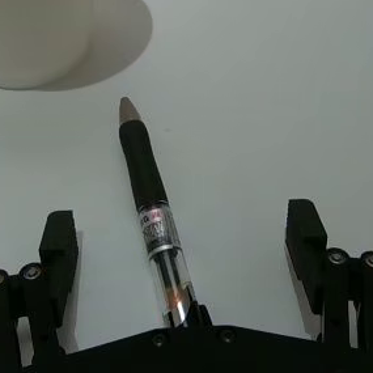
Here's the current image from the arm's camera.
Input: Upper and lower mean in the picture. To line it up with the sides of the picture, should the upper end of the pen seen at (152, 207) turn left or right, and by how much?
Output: turn it 15 degrees right
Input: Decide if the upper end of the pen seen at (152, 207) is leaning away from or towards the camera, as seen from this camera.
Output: away from the camera
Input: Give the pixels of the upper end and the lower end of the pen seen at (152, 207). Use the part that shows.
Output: (122, 98) and (185, 327)
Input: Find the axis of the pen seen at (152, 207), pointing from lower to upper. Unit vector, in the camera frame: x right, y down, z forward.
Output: [-0.28, -0.82, 0.50]
